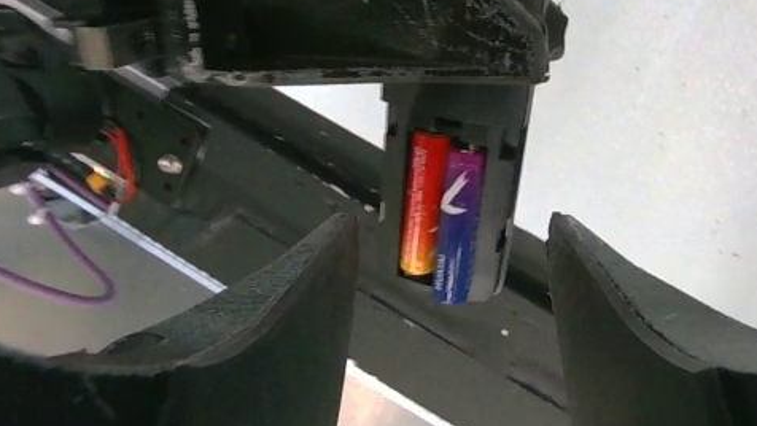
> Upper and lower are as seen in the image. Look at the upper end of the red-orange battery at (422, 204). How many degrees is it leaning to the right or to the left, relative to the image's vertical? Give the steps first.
Ends: upper (431, 133); lower (412, 276)
Result: Right by 7 deg
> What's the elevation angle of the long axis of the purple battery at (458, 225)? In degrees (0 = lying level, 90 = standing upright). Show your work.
Ends: upper (467, 149); lower (448, 303)
Axis, lower to upper (right, down, forward): (0.06, -0.90, -0.44)
Up: (-0.33, 0.29, -0.90)
Result: 6 deg
